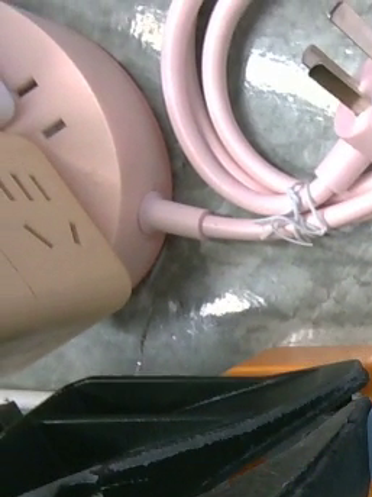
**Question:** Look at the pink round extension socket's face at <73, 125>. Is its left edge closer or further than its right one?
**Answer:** further

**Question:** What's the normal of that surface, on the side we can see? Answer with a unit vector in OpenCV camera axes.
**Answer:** [-0.45, 0.06, -0.89]

